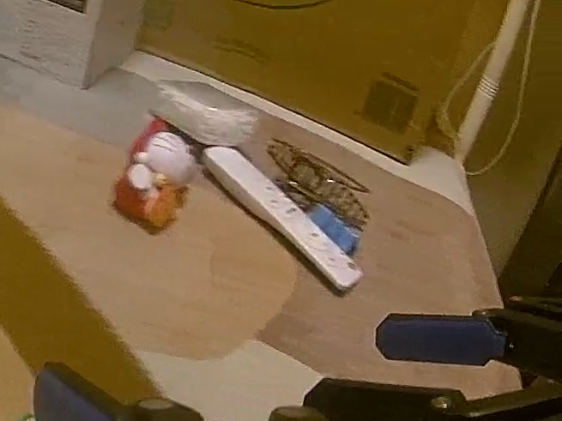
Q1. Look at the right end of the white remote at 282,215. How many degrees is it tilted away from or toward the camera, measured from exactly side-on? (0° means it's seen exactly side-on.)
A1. toward by 14 deg

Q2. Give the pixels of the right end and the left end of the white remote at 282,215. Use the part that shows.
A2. 354,285 and 206,148

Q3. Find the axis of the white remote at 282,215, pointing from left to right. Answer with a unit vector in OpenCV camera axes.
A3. [0.74, 0.62, -0.24]

